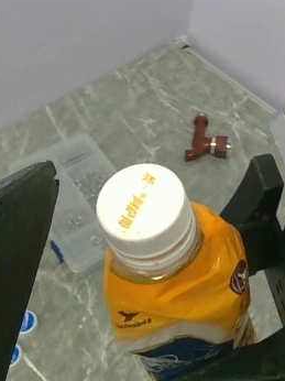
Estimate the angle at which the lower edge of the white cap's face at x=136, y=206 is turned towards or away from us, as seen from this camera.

towards by 23°

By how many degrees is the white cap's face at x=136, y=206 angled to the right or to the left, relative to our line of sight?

left by 9°

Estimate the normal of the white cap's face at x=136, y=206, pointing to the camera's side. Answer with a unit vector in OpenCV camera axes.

(-0.13, -0.41, -0.90)

